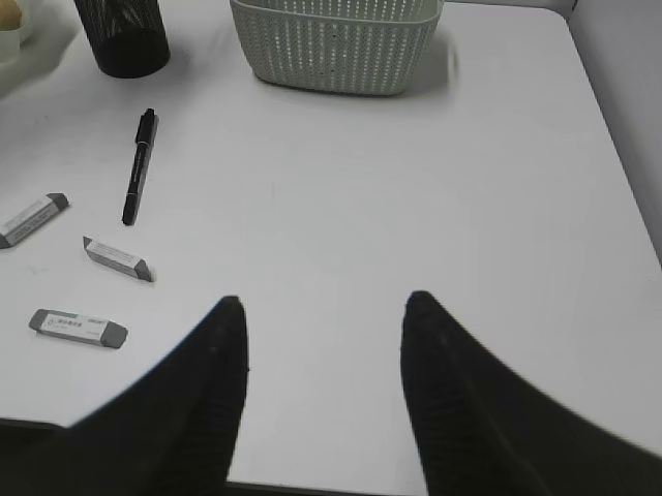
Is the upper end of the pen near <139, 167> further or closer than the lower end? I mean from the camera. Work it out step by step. Ends: upper <151, 108>; lower <127, 225>
Axis, lower to upper (right, down, forward): [-0.07, -0.82, 0.56]
Result: Further
